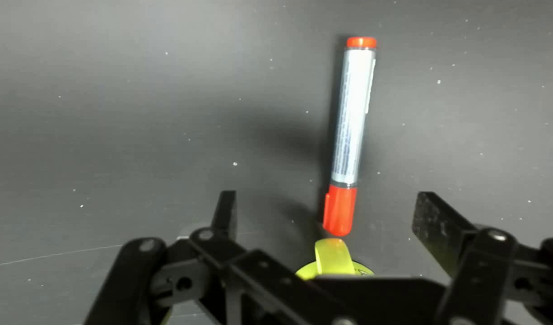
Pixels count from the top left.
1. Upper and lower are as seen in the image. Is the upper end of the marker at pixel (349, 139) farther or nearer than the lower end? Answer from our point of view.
nearer
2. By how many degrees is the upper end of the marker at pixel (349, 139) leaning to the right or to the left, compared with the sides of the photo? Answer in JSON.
{"direction": "right", "degrees": 7}
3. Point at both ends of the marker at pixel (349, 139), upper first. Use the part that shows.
(362, 37) and (337, 235)
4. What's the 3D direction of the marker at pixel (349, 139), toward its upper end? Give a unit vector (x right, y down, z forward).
[0.06, -0.97, -0.25]
